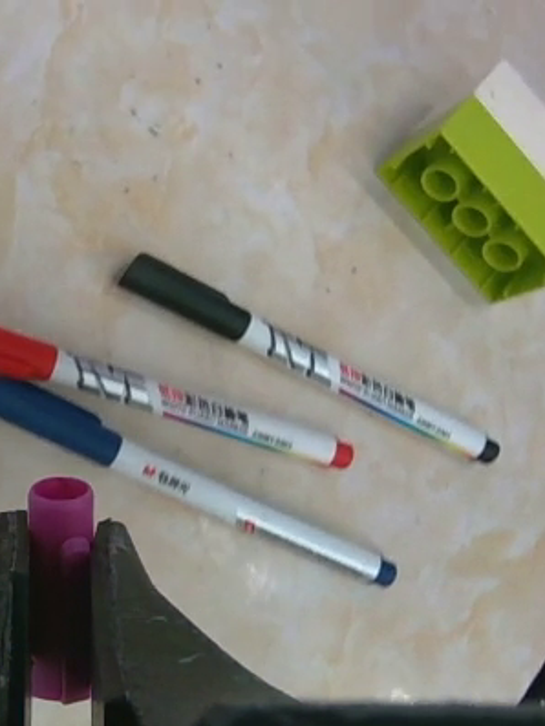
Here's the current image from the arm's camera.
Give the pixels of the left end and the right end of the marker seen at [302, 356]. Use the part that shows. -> [126, 266] and [495, 456]
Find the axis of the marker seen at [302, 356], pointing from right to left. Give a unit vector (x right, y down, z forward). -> x=-0.82, y=-0.43, z=-0.38
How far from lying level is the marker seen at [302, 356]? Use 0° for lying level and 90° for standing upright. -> 1 degree
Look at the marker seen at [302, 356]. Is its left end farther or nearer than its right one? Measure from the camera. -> Nearer
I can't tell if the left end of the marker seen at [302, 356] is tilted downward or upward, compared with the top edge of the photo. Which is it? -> Upward
